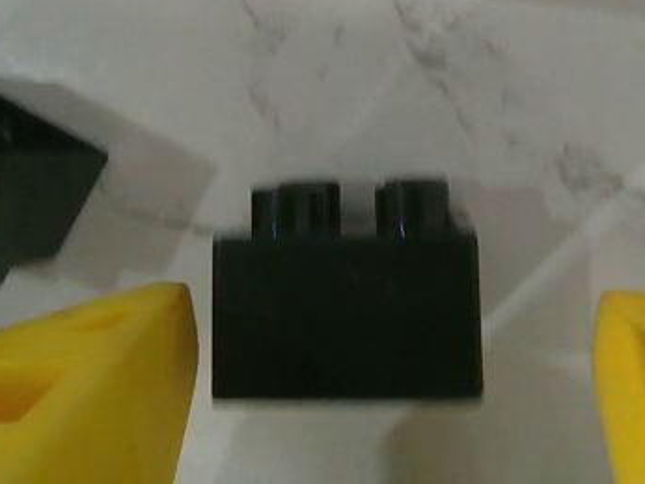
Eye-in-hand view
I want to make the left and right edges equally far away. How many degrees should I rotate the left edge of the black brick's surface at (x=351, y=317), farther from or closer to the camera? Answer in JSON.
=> {"turn": "closer", "degrees": 5}
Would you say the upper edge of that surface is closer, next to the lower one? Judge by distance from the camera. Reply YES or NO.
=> YES
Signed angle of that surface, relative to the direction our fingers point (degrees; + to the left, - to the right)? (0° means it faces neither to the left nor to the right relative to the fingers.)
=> 1
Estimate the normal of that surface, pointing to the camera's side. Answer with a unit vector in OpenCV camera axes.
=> [-0.12, 0.13, -0.98]
